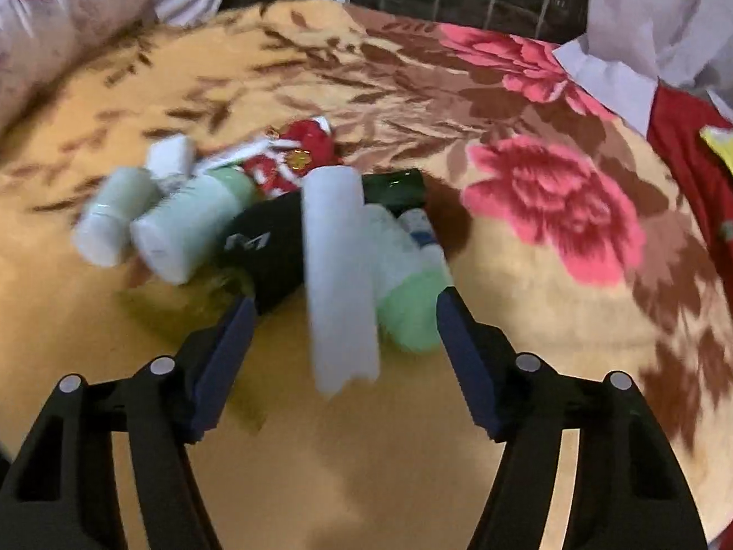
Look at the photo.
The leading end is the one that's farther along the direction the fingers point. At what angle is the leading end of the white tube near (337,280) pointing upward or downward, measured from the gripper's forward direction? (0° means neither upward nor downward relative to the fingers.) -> 49 deg upward.
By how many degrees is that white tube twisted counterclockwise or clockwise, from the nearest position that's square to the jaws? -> 6 deg counterclockwise.
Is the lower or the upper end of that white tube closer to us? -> The lower end.
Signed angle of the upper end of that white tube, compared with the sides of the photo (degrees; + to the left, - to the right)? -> 4
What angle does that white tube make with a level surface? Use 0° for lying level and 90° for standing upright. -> 13 deg.
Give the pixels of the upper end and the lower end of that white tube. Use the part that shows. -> (329,166) and (346,394)
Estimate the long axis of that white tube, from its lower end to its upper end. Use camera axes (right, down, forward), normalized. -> x=-0.10, y=-0.96, z=0.27
